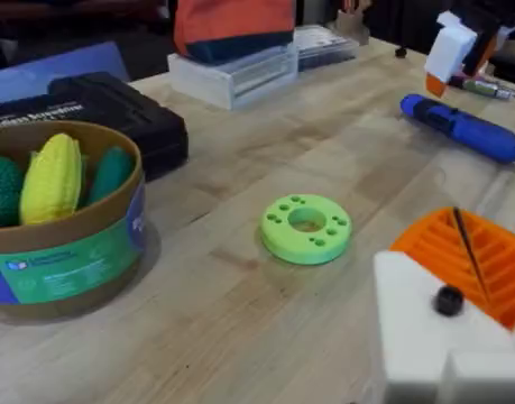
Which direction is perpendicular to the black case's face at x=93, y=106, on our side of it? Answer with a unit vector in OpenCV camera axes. [-0.01, -0.79, -0.61]
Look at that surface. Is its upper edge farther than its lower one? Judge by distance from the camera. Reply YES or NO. YES
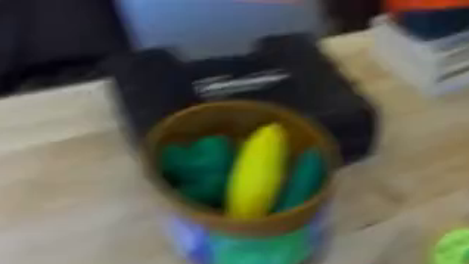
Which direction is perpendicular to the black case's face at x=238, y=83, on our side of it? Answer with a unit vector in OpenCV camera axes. [-0.01, -0.81, -0.59]
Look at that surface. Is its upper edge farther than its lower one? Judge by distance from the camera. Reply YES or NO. YES
